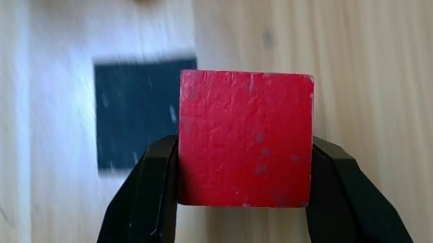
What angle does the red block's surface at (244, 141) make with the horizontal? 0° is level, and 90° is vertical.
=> 8 degrees
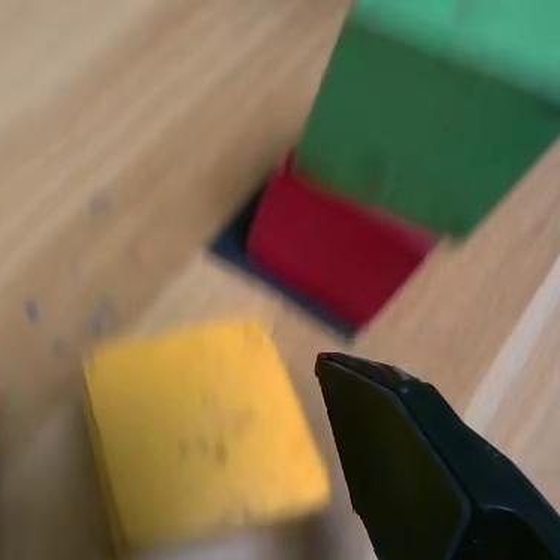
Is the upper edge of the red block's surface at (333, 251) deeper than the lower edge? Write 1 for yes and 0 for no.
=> 0
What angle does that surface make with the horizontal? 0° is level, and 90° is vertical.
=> 89 degrees
